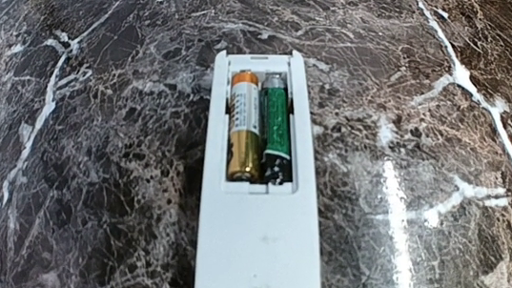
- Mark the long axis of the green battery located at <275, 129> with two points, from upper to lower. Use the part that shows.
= <273, 73> and <277, 184>
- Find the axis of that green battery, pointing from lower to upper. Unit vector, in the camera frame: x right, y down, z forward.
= (0.00, -0.86, 0.51)
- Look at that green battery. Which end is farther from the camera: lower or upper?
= the upper end
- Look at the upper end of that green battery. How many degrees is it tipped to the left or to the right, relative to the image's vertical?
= to the left by 2 deg
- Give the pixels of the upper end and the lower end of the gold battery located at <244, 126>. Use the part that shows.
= <245, 70> and <243, 181>
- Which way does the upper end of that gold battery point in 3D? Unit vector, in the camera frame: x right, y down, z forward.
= (0.00, -0.86, 0.51)
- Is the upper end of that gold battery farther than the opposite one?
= yes
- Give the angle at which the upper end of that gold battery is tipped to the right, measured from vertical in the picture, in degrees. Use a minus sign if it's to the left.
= 1
